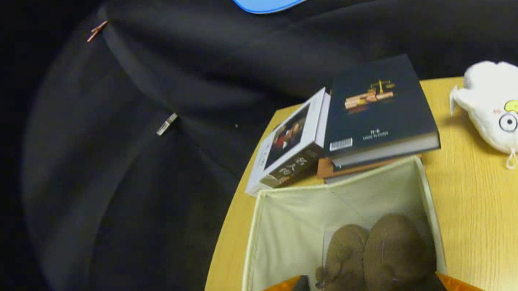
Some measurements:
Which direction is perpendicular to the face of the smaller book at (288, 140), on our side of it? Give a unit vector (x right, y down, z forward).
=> (-0.85, -0.48, -0.22)
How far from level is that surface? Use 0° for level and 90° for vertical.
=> 20 deg
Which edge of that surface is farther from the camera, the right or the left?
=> left
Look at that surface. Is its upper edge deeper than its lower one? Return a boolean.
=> true
